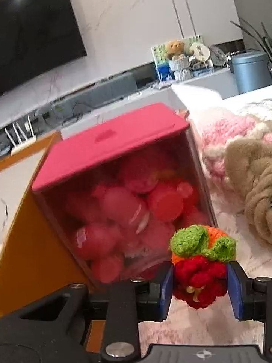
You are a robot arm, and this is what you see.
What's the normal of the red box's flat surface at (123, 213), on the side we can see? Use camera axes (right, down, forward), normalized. x=0.17, y=0.39, z=-0.90
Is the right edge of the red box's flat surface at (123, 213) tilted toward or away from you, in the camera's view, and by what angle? Away from me by 9°.
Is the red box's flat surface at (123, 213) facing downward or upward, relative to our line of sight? Downward.
